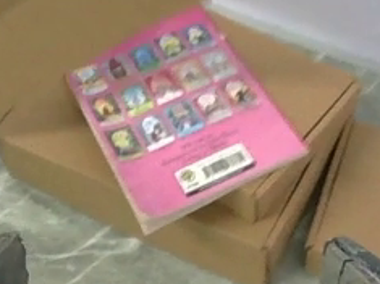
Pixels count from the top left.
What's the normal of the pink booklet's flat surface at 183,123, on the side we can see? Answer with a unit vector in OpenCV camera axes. (-0.09, -0.61, -0.79)
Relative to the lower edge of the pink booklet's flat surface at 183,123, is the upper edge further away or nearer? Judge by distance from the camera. further away
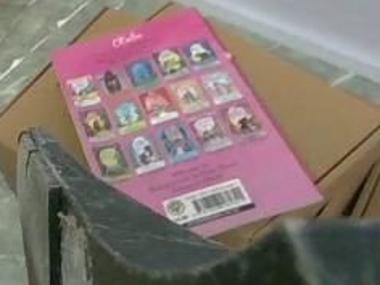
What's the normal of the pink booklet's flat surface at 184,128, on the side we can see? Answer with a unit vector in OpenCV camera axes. (-0.04, -0.58, -0.81)
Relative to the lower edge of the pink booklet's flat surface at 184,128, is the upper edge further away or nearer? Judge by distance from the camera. further away
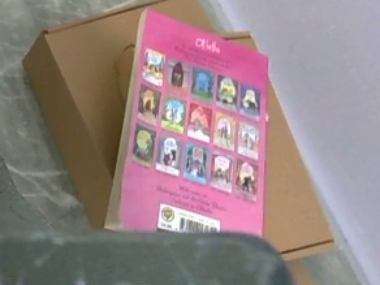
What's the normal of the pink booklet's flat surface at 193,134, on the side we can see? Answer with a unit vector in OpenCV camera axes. (0.55, -0.28, -0.79)
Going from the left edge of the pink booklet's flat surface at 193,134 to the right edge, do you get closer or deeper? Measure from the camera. deeper
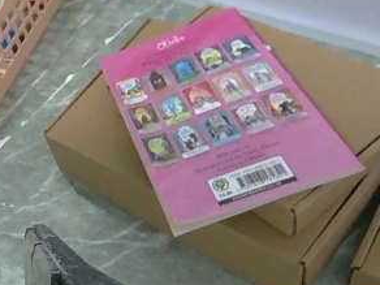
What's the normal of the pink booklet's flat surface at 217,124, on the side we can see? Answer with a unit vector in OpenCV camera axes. (-0.10, -0.61, -0.79)
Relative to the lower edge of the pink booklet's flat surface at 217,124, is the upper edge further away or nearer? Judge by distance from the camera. further away
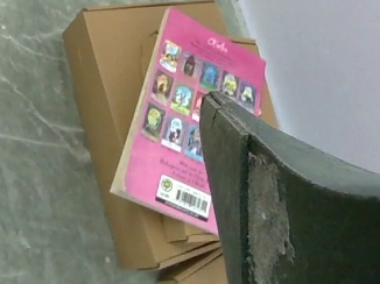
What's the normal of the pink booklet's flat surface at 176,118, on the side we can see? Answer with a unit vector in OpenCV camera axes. (0.55, -0.23, -0.80)
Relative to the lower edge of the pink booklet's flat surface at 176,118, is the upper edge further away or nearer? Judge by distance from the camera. further away
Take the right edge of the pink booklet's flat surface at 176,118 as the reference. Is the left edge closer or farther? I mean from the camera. closer
